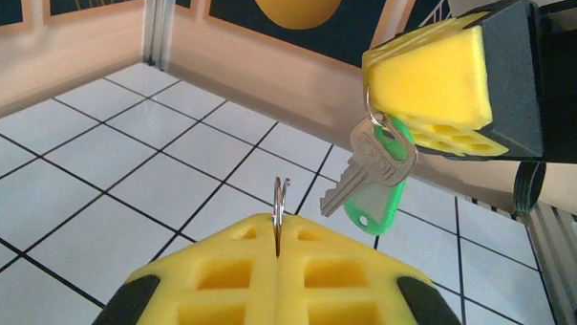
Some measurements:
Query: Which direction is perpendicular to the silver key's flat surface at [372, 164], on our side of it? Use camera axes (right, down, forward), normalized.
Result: [-0.62, 0.32, -0.72]
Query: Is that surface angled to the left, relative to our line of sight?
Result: yes
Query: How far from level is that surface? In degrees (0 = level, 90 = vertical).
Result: 89 deg
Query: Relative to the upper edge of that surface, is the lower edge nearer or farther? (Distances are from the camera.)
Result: farther
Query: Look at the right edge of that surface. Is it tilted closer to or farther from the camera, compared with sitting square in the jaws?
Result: closer
